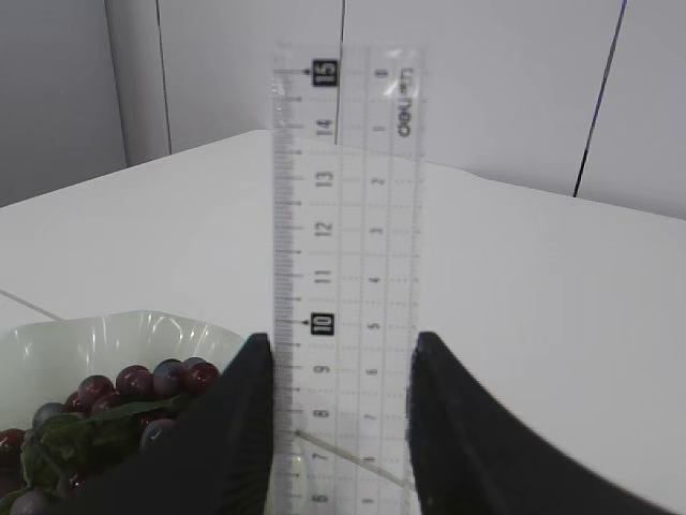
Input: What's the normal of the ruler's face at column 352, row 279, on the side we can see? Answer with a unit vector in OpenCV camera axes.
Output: (-0.04, 0.20, -0.98)
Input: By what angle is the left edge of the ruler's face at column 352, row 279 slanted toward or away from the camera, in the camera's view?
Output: away from the camera by 1 deg
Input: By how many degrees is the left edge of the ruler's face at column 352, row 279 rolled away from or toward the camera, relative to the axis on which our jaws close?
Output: away from the camera by 4 deg
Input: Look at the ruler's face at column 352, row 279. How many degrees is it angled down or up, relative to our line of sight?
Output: down by 14 deg
